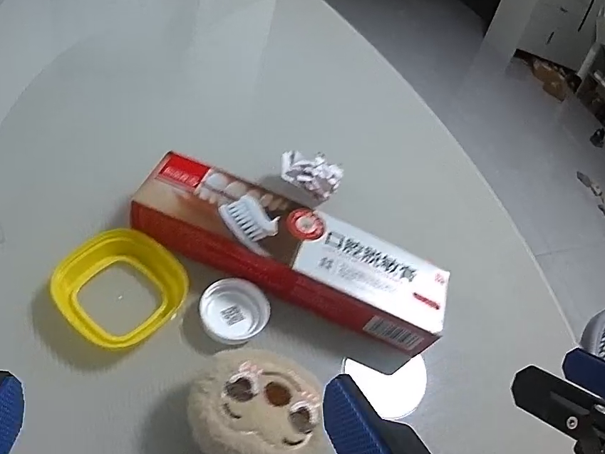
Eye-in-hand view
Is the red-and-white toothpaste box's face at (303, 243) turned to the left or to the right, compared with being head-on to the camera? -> Right.
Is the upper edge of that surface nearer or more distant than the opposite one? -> More distant.
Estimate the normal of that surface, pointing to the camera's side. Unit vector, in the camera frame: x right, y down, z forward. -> x=0.28, y=-0.61, z=-0.74
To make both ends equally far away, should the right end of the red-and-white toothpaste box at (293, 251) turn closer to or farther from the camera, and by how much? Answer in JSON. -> {"turn": "closer", "degrees": 2}
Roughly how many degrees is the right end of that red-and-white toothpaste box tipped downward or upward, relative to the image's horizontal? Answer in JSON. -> {"direction": "down", "degrees": 23}
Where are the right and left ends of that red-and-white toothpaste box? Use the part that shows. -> (446, 320) and (137, 186)
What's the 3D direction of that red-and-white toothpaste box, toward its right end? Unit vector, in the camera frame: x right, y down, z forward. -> x=0.92, y=0.39, z=0.02
